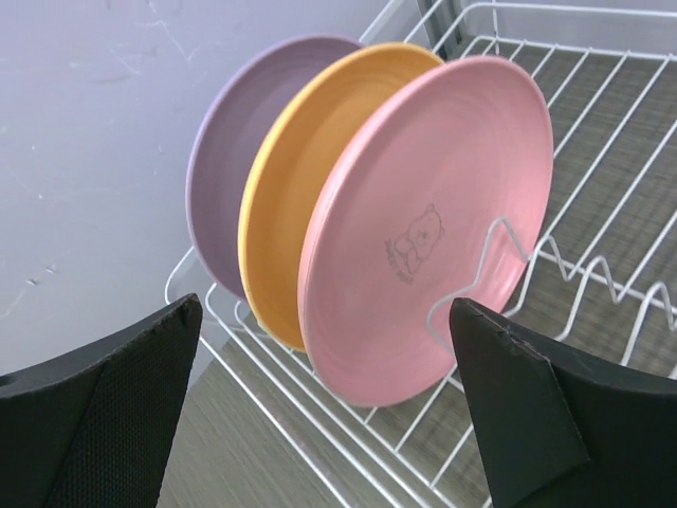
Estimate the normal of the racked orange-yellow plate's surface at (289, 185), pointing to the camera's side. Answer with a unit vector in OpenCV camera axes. x=0.74, y=0.34, z=-0.59
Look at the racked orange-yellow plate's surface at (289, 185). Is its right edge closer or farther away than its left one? farther away
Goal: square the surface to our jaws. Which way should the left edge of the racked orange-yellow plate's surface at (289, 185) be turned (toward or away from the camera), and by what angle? turn it 47 degrees away from the camera
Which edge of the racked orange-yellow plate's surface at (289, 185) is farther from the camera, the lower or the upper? the lower edge
